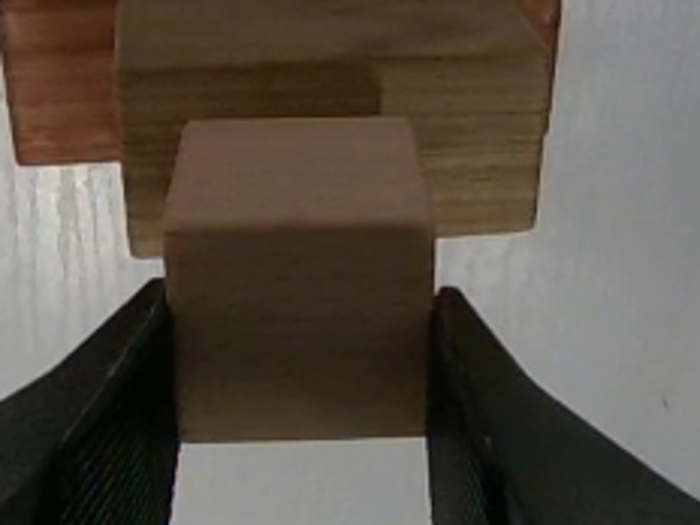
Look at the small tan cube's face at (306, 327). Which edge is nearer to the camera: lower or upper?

upper

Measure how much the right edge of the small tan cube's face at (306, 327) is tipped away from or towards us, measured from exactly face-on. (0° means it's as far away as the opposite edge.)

2 degrees away

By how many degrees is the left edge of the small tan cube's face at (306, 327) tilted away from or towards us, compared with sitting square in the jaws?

4 degrees towards

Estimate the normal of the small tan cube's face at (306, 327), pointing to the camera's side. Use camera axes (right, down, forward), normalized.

x=0.06, y=0.51, z=-0.86

